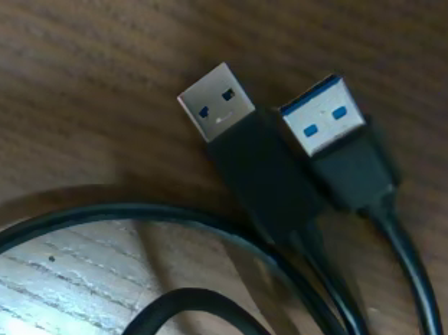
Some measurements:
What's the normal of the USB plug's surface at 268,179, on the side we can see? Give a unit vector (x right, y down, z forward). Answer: [0.21, 0.11, -0.97]
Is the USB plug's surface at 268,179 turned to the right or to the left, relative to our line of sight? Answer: To the right.
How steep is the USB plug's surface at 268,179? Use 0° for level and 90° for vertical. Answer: 3°.
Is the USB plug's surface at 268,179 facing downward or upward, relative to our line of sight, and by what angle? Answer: Downward by 9°.
